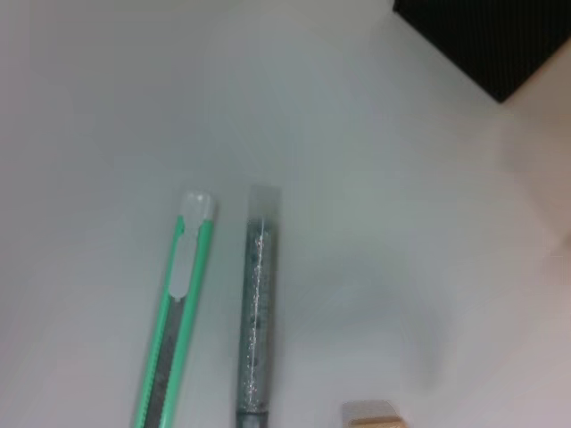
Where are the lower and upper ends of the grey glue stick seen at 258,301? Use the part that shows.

252,427 and 263,186

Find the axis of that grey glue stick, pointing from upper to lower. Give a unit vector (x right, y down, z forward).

[-0.03, 0.96, -0.27]

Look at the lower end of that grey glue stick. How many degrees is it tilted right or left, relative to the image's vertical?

left by 3 degrees

